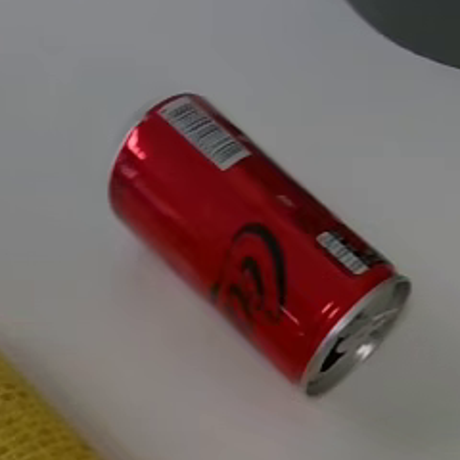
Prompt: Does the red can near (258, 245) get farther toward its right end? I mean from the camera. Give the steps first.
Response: Ends: right (371, 352); left (134, 126)
Axis, left to right (right, down, forward): x=0.67, y=0.60, z=-0.43
Result: Nope

